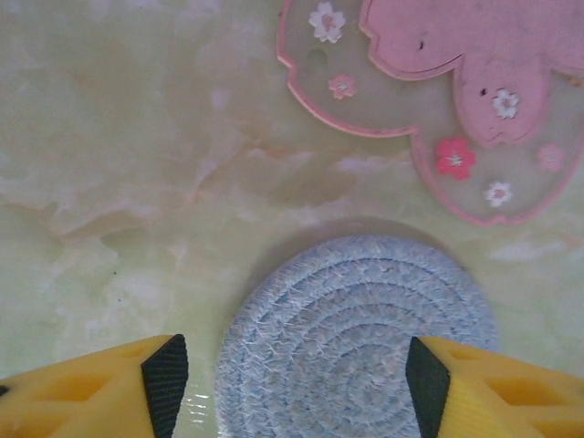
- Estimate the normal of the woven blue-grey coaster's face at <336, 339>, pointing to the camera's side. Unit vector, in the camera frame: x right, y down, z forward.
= (0.12, 0.12, -0.99)
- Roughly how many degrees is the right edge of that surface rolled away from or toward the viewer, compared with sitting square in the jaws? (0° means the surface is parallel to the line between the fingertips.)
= Away by 8°
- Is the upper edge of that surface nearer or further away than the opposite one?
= Nearer
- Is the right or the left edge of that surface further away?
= Right
